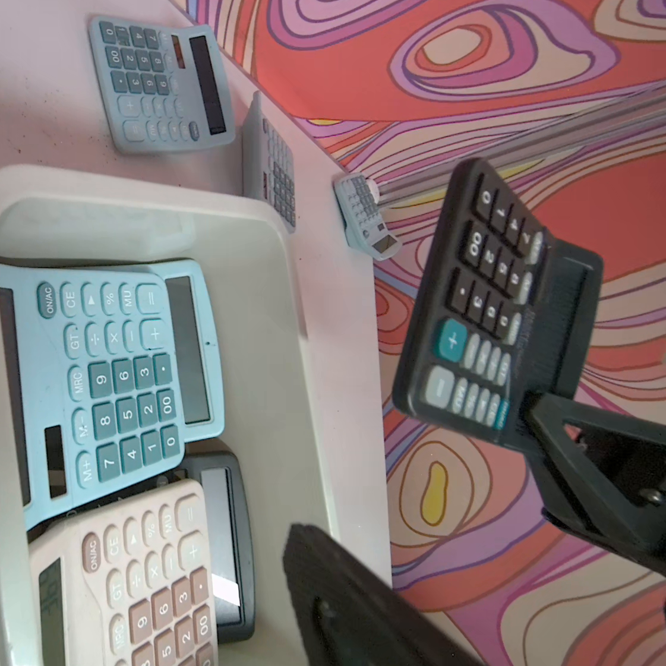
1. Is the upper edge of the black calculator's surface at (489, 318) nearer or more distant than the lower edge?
Nearer
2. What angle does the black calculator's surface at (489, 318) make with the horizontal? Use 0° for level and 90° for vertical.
19°
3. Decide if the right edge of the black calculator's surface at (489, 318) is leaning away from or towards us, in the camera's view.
Away
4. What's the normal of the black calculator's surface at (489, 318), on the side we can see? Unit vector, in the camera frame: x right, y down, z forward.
(0.81, 0.14, -0.58)
